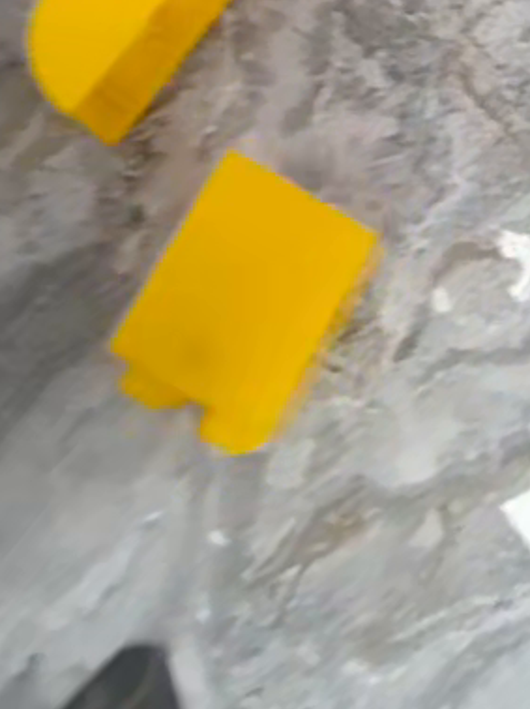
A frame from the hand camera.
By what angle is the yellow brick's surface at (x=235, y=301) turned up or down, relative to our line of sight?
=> Up by 4°.
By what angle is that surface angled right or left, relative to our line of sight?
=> Left by 10°.
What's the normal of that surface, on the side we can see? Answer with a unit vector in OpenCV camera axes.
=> [-0.15, -0.04, -0.99]
